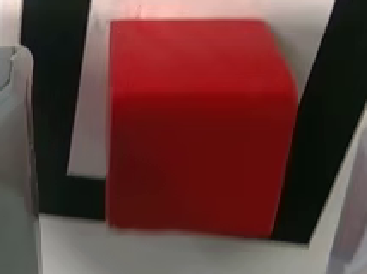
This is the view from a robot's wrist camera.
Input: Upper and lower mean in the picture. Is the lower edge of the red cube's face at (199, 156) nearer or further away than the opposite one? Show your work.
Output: Normal (right, down, forward): [0.09, 0.56, -0.82]
Result: further away
